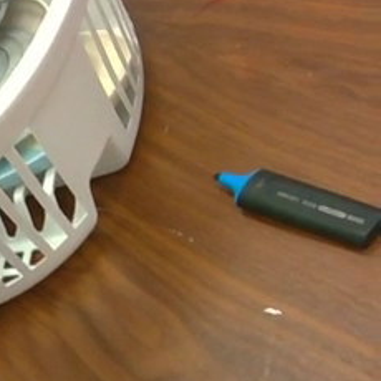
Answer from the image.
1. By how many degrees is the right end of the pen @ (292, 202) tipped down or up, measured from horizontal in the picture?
19 degrees down
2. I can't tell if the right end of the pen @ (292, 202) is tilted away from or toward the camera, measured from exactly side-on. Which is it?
Toward
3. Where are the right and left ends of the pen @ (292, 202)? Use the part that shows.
(377, 232) and (215, 175)
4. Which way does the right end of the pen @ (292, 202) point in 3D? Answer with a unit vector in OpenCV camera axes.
[0.78, 0.34, -0.53]
